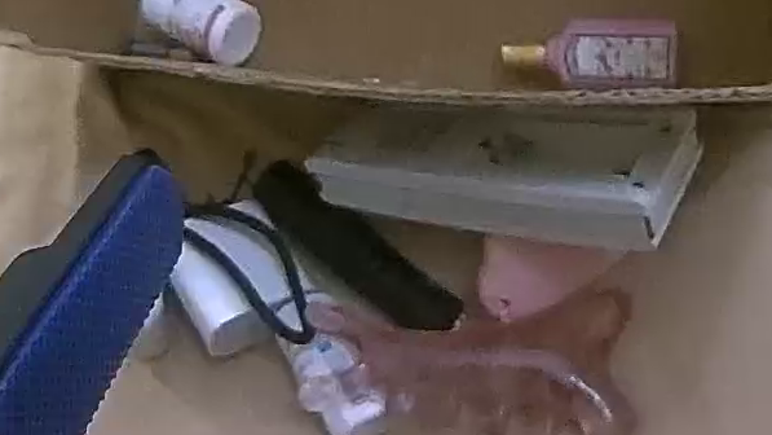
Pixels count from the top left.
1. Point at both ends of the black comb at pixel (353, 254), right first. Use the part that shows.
(452, 331) and (257, 172)
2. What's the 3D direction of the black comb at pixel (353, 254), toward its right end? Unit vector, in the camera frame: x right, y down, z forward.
(0.72, 0.56, -0.40)
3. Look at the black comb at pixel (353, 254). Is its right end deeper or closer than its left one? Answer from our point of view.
closer
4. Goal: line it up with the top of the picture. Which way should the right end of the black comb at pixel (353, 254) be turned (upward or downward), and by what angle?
turn it 39 deg up
